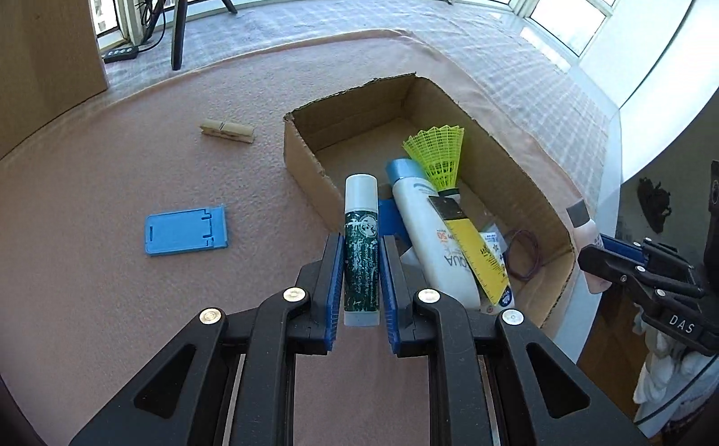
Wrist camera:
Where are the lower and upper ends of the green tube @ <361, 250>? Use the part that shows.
<362, 326> and <361, 173>

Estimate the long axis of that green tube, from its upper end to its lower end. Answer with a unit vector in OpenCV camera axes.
x=0.01, y=0.96, z=-0.27

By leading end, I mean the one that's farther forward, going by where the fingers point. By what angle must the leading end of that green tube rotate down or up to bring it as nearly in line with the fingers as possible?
turn it down by 48 degrees

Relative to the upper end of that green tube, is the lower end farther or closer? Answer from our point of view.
closer

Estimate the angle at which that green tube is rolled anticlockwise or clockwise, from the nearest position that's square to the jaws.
anticlockwise by 1 degree

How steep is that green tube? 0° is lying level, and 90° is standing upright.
9 degrees

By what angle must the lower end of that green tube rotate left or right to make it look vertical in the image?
turn it left by 1 degree

